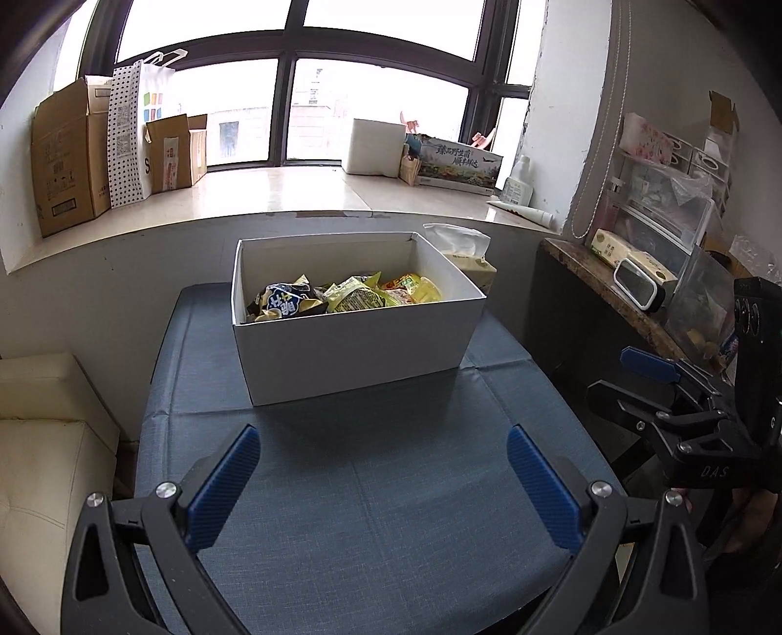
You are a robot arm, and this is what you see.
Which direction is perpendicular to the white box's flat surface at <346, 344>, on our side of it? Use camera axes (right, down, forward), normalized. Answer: (0.38, 0.60, -0.71)
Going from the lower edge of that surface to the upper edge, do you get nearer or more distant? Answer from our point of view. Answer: nearer
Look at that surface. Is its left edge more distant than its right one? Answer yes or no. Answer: no
